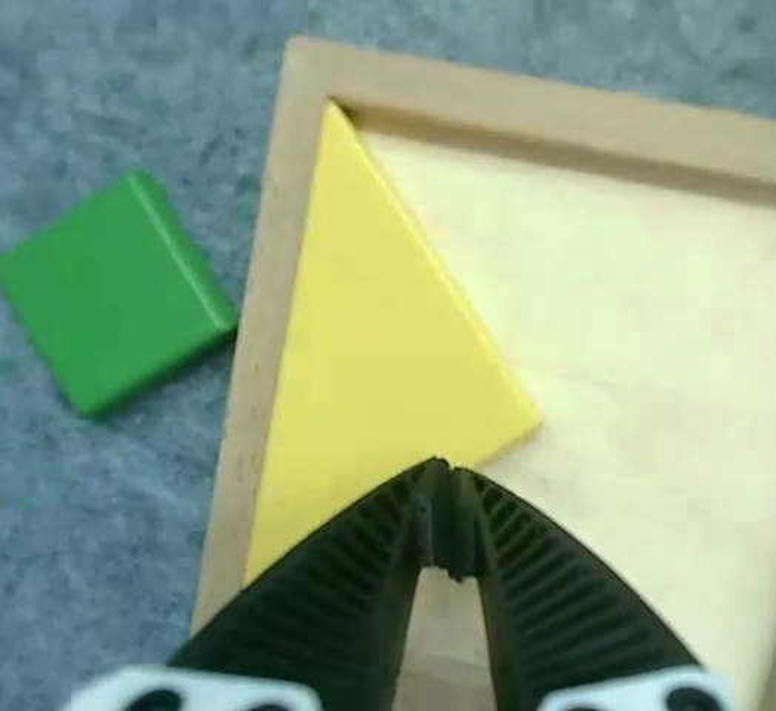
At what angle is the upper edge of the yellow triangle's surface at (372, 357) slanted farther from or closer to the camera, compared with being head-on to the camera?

closer to the camera by 7°

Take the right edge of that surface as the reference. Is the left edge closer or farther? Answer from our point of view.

farther

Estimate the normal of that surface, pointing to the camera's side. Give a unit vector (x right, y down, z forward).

[-0.26, 0.11, -0.96]

